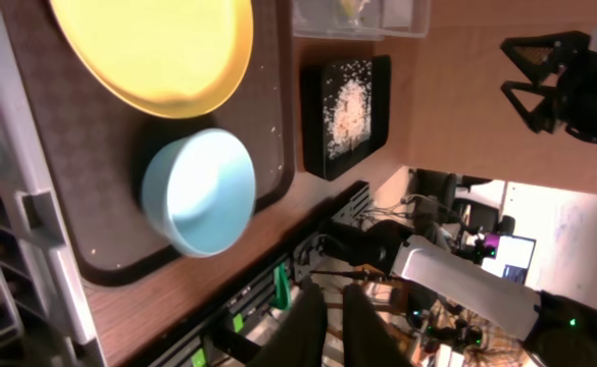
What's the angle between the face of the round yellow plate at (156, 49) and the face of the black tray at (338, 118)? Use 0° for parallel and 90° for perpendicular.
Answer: 1 deg
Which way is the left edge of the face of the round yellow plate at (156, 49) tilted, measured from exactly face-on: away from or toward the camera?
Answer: toward the camera
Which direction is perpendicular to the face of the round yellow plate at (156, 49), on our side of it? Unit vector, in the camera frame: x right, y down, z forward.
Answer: x=0.81, y=0.18, z=-0.55
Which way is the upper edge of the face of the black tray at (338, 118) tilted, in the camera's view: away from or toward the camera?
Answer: toward the camera
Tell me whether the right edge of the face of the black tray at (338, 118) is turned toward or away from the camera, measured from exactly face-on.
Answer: away from the camera
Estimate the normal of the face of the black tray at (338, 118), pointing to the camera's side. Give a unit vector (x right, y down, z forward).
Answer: x=0.81, y=0.18, z=-0.56
